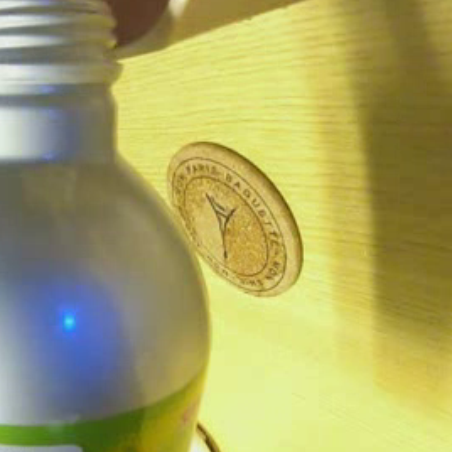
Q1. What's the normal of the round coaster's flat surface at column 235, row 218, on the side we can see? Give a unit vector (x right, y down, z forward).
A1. (-0.69, 0.45, -0.57)

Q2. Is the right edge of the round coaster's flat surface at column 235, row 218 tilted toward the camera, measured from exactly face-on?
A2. yes

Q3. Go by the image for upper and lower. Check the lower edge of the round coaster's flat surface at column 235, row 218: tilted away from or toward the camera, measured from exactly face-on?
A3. away

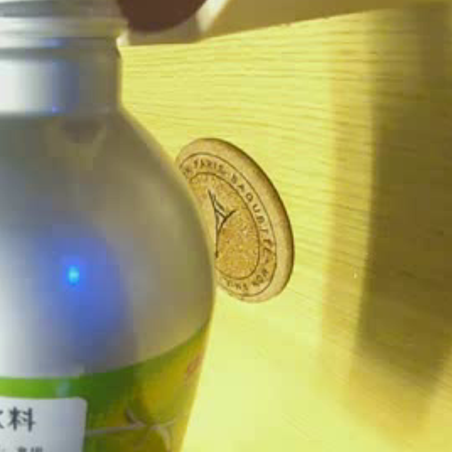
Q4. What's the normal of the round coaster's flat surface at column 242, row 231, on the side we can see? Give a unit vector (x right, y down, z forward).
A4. (-0.73, 0.33, -0.60)

